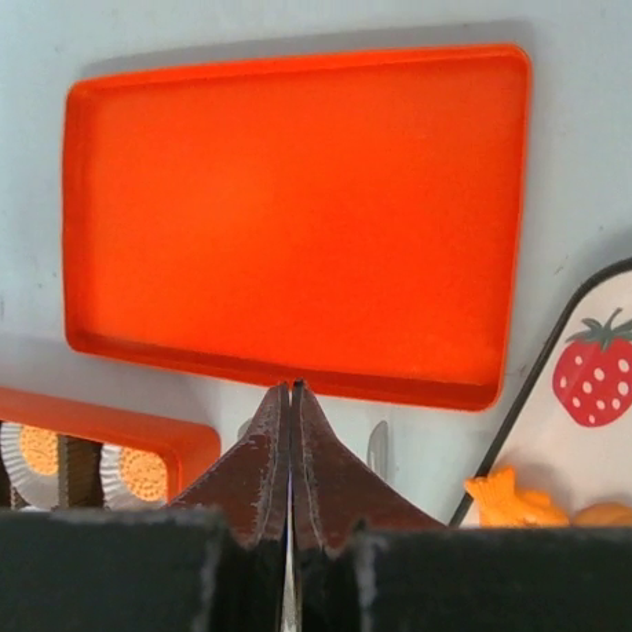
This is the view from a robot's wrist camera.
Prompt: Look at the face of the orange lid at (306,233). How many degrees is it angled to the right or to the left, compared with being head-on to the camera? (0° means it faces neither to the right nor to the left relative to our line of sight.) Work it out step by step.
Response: Normal (right, down, forward): (-0.38, 0.10, -0.92)
Result: Left by 23°.

